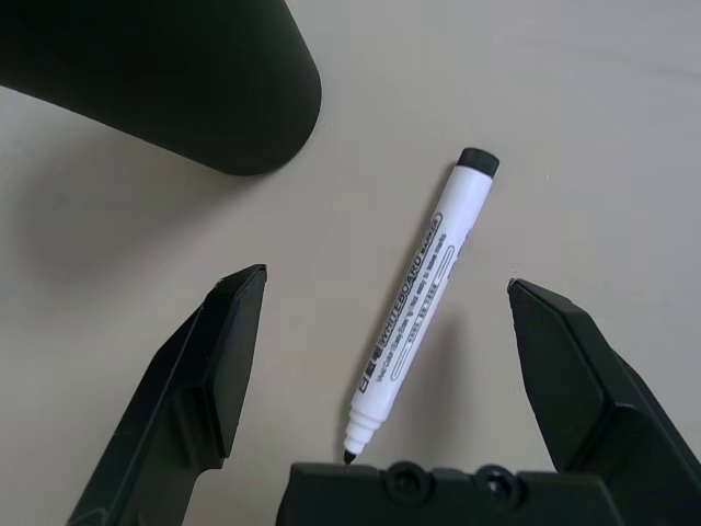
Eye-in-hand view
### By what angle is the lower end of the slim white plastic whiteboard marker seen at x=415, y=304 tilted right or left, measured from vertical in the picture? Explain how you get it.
Ends: lower x=346, y=460; upper x=482, y=150
Result: Left by 24°

